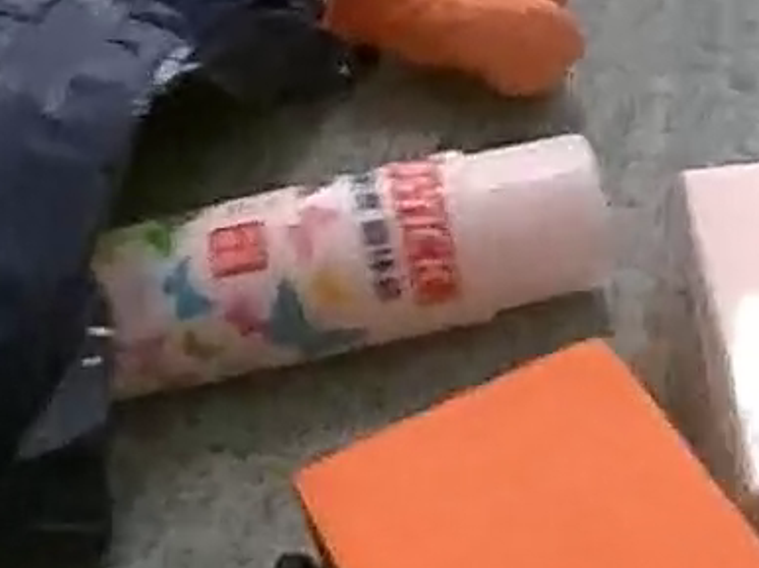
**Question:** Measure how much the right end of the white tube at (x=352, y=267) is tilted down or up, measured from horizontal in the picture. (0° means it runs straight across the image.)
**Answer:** up by 14°

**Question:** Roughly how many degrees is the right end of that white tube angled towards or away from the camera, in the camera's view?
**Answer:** towards the camera by 2°

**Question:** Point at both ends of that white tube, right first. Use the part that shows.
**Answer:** (x=608, y=206) and (x=97, y=329)

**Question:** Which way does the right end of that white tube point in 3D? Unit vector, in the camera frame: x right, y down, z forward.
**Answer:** x=0.97, y=-0.23, z=-0.01

